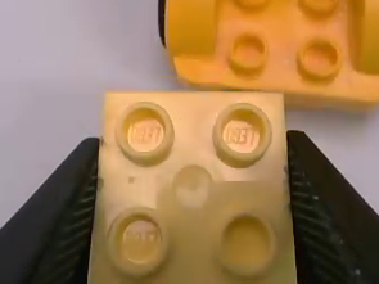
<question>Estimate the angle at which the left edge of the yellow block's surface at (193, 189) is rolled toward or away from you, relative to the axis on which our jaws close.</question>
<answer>3 degrees away from me.</answer>
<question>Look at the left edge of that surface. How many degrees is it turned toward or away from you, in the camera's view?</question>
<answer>3 degrees away from me.</answer>
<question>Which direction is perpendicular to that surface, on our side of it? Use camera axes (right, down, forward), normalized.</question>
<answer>(-0.06, -0.12, -0.99)</answer>
